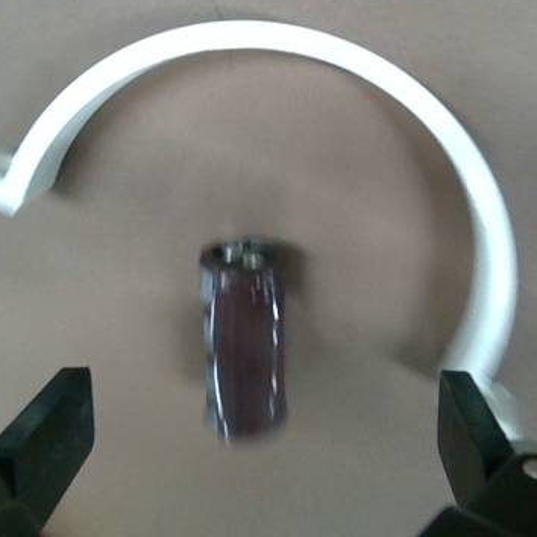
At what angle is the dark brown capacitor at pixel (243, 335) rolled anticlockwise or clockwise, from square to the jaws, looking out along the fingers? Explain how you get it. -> Ends: lower (247, 439); upper (238, 239)
Axis, upper to lower (right, down, forward): x=0.04, y=0.94, z=0.33
Fingers: x=0.06, y=-0.24, z=0.97
Result: 0°
